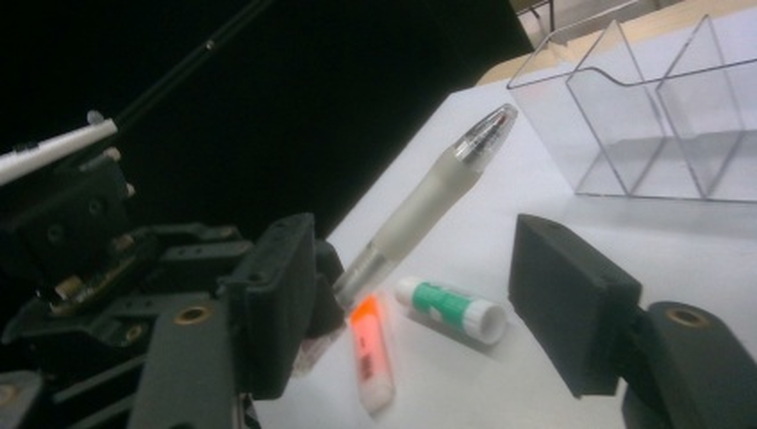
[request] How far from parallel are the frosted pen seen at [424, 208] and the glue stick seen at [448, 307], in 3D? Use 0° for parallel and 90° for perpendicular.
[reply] 51°
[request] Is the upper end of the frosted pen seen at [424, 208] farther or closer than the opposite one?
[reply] closer
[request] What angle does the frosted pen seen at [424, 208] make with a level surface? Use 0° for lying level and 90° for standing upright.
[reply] 17°
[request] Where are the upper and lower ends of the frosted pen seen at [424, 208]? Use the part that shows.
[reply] [513, 107] and [339, 303]
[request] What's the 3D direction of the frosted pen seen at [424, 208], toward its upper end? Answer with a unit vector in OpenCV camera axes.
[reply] [0.56, -0.68, -0.47]
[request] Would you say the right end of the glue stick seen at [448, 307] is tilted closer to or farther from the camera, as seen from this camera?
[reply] closer
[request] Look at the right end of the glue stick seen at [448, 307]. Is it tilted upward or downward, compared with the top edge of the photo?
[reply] down
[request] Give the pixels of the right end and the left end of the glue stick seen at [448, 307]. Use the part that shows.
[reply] [504, 330] and [396, 285]
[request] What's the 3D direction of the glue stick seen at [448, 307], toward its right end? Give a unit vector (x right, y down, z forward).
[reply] [0.52, 0.08, -0.85]
